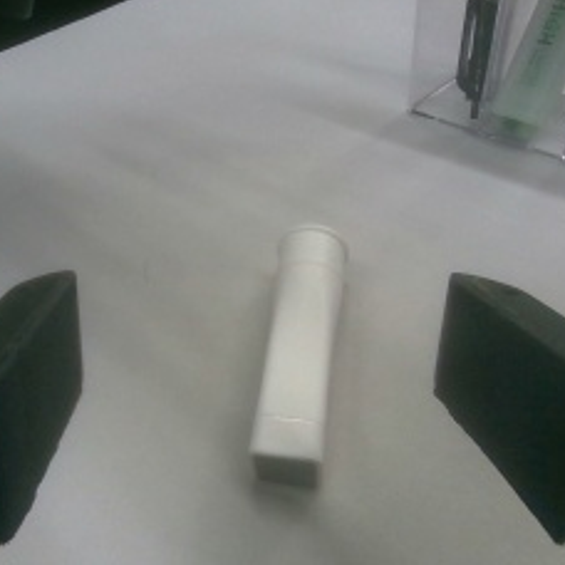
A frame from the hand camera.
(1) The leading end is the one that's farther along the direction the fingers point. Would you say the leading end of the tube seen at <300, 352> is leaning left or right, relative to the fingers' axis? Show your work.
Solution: Ends: upper <317, 228>; lower <282, 483>
Axis, lower to upper (right, down, forward): x=0.13, y=-0.72, z=0.68
Fingers: x=-0.13, y=-0.33, z=0.93
Result: Right
